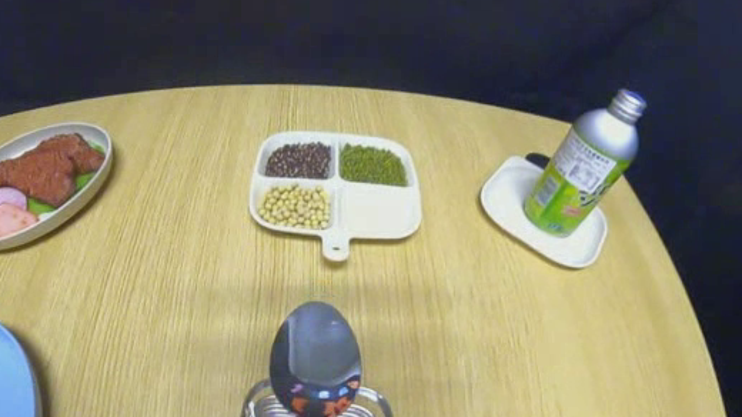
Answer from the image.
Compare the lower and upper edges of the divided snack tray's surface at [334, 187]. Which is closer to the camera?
Lower

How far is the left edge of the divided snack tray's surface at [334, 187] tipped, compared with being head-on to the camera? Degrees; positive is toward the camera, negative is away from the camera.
5

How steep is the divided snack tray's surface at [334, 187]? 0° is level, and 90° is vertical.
1 deg

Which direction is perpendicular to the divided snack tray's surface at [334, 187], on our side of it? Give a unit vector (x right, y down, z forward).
x=0.13, y=-0.69, z=-0.71

